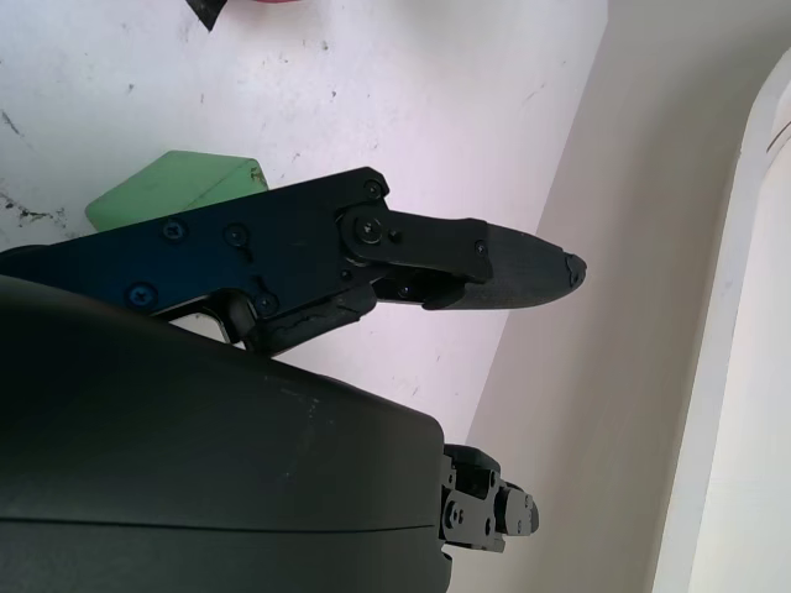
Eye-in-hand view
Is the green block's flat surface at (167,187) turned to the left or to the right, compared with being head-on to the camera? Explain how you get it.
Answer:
Normal (right, down, forward): (-0.20, -0.71, -0.67)
Result: left
